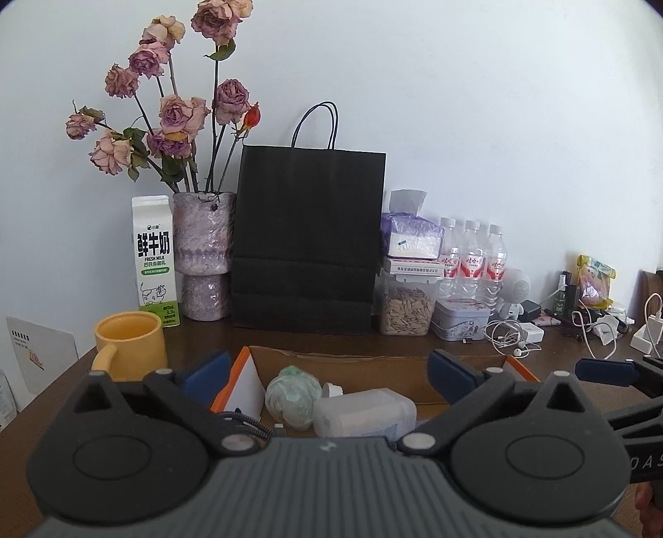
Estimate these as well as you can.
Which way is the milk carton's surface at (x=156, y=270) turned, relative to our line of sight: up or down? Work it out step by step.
Normal (right, down, forward): x=0.64, y=0.20, z=-0.74
Result: down

